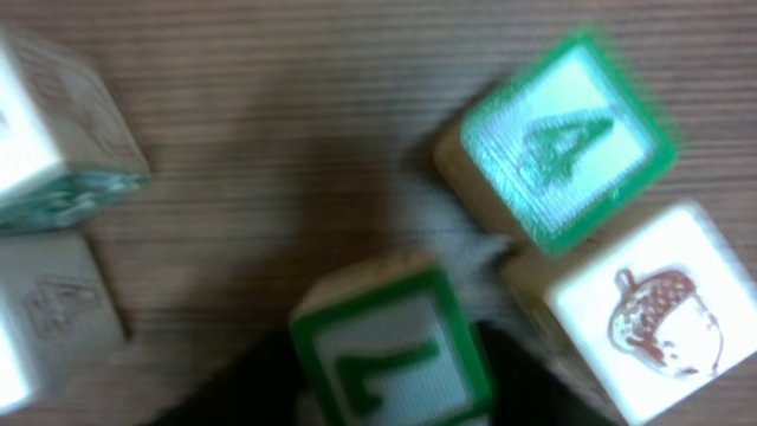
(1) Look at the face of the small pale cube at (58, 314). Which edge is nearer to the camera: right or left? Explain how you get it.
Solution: Normal (right, down, forward): (0.94, -0.35, -0.01)
Result: left
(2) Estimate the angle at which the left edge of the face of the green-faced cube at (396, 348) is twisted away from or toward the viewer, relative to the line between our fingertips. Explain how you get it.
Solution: Normal (right, down, forward): (-0.02, 0.03, -1.00)
Line between the fingertips: (1.00, 0.01, 0.00)
Result: 1° away
